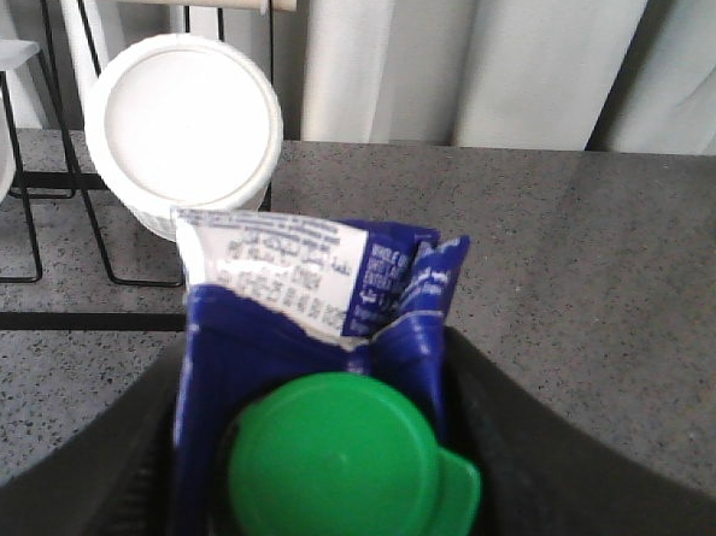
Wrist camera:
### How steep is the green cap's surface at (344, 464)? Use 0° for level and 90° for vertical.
29 degrees

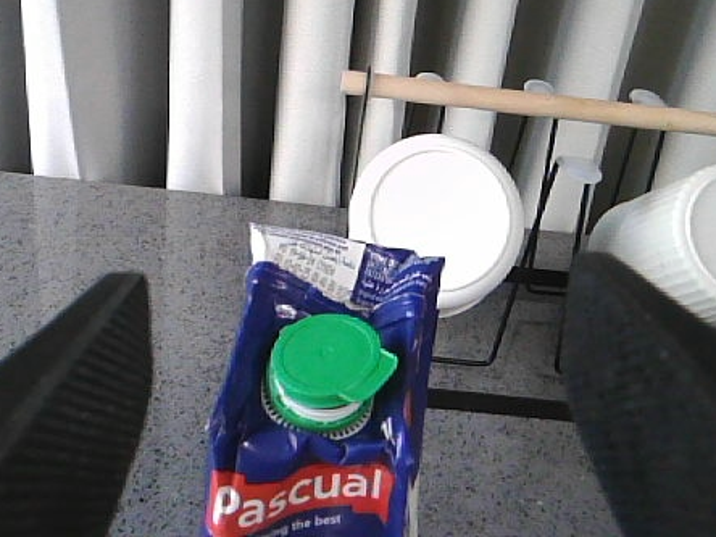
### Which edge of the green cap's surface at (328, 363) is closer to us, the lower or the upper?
lower

